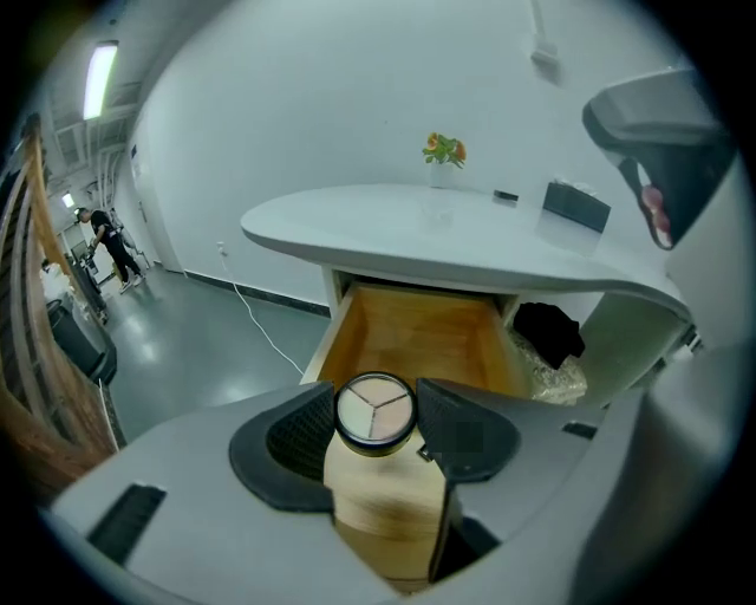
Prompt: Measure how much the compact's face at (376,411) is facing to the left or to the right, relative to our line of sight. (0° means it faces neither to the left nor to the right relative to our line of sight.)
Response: 0°

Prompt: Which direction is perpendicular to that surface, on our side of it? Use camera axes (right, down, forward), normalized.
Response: x=0.00, y=-0.65, z=-0.76

